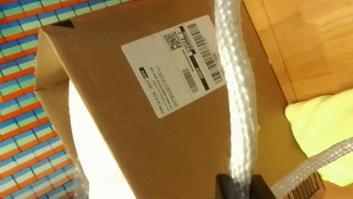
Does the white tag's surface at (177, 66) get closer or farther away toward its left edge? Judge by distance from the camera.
Closer

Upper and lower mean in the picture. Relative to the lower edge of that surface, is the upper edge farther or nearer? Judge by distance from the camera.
Farther

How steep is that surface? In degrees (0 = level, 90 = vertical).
86°

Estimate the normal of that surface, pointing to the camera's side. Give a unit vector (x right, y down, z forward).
[0.48, -0.28, -0.83]

